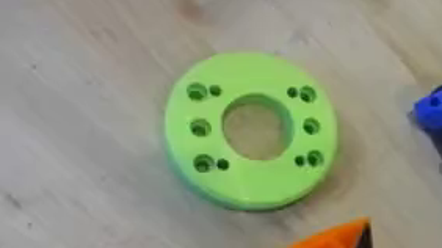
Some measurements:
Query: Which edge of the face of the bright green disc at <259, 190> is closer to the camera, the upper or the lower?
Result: The lower edge.
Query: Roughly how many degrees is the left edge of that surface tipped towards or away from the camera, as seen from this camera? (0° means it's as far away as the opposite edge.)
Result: Towards the camera by 12°.
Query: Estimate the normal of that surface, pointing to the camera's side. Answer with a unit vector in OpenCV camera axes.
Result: (0.15, -0.26, -0.95)
